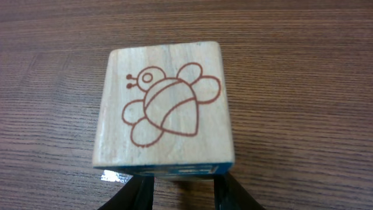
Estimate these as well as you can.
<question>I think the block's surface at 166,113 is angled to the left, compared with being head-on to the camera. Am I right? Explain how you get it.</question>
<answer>Normal (right, down, forward): x=-0.11, y=-0.34, z=-0.93
Result: yes</answer>
